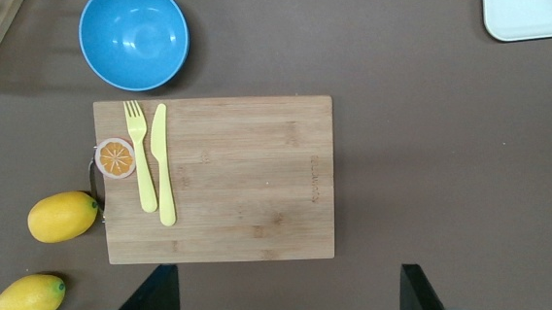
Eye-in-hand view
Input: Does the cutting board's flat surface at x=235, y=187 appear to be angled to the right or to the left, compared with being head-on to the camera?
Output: left
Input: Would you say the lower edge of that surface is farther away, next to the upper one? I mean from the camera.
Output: yes
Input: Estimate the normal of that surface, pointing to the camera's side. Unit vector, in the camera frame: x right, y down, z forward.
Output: [-0.07, 0.19, -0.98]
